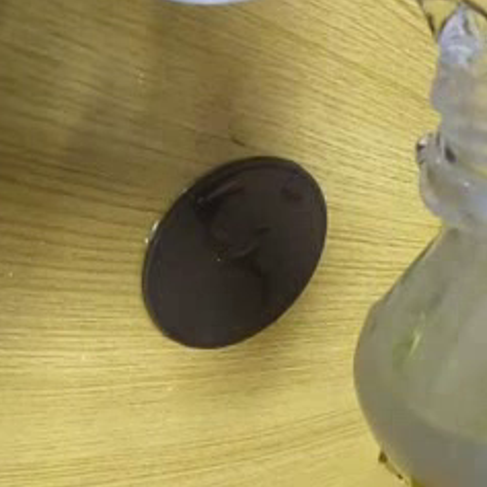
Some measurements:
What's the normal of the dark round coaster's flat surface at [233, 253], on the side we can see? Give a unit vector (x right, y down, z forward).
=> x=0.60, y=0.41, z=-0.69
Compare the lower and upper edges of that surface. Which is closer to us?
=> Upper
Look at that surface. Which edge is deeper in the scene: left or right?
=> Right
